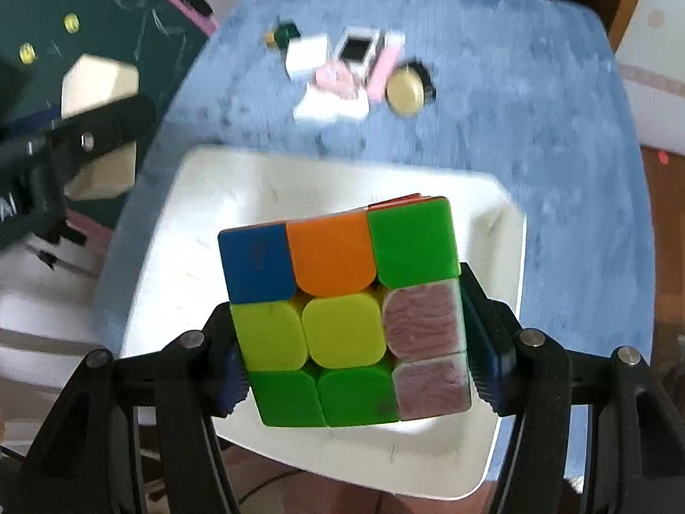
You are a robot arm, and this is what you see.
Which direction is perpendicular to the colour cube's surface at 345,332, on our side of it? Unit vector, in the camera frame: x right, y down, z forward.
x=-0.14, y=0.15, z=-0.98
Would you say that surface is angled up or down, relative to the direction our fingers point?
up
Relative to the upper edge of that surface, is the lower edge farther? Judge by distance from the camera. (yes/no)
yes
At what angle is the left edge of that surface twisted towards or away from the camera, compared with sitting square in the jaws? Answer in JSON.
{"direction": "away", "degrees": 5}
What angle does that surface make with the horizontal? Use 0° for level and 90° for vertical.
23°
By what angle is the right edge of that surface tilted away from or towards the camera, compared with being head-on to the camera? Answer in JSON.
{"direction": "towards", "degrees": 8}
